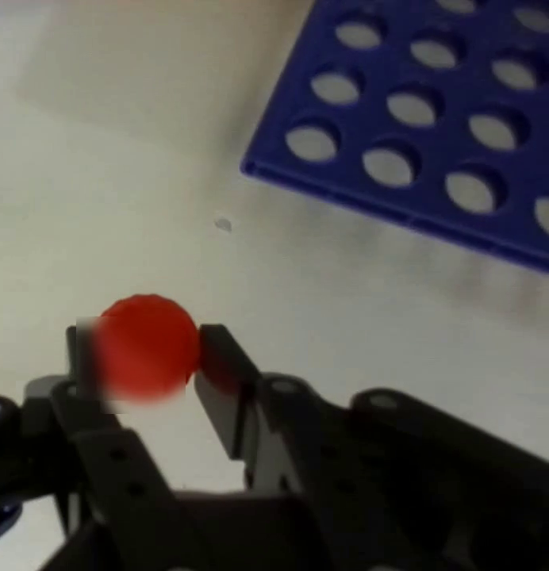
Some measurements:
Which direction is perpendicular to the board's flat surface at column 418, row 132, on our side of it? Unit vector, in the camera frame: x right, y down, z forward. (0.21, -0.28, -0.94)
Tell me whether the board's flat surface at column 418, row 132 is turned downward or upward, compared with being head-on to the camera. up
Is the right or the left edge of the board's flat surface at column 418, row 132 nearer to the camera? left
